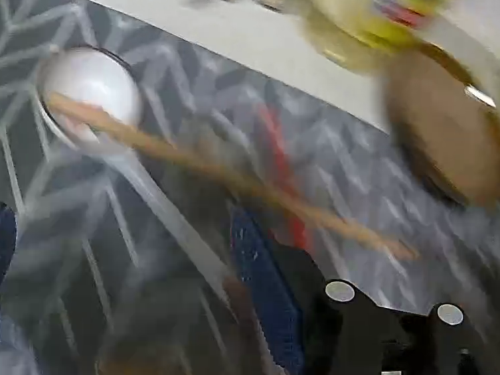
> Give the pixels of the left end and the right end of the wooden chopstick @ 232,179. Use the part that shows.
46,97 and 416,256
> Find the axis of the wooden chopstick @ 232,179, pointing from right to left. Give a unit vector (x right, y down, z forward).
[-0.87, -0.38, -0.31]
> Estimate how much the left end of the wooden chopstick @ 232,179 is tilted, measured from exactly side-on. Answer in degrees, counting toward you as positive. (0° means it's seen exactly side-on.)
20
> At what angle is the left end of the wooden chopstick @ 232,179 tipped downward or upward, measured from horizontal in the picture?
23° up
